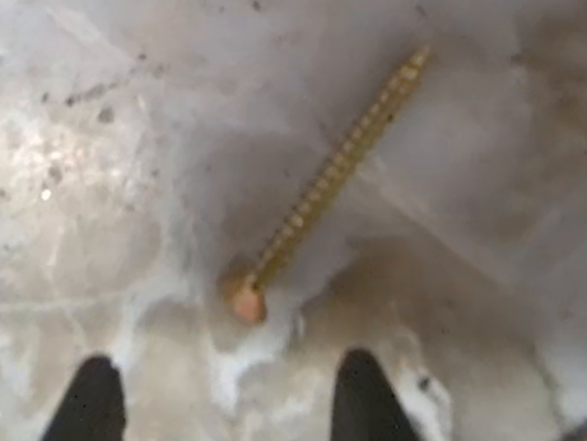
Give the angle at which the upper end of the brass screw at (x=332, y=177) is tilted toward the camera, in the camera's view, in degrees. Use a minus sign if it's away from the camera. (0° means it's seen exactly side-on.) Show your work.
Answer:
Ends: upper (x=428, y=49); lower (x=232, y=311)
Axis, lower to upper (right, down, forward): x=0.57, y=-0.68, z=-0.46
Result: 24
